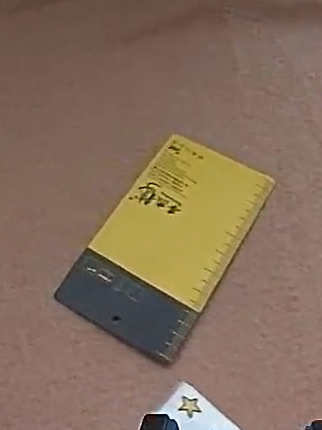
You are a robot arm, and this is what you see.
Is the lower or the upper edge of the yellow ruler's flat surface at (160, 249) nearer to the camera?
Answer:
The lower edge
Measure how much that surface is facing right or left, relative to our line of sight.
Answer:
11° right
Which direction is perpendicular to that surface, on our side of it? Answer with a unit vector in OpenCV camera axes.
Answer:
(0.18, -0.51, -0.84)
